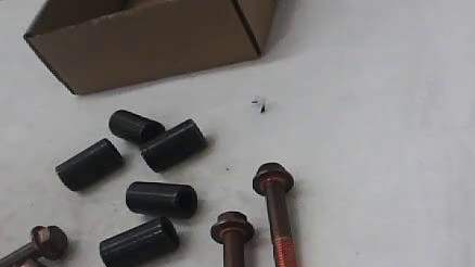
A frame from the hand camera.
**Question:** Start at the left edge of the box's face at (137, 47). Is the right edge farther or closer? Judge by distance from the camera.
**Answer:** closer

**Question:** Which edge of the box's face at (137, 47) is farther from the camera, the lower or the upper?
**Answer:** the lower edge

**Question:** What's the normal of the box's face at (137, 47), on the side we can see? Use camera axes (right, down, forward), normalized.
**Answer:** x=-0.20, y=0.67, z=-0.71

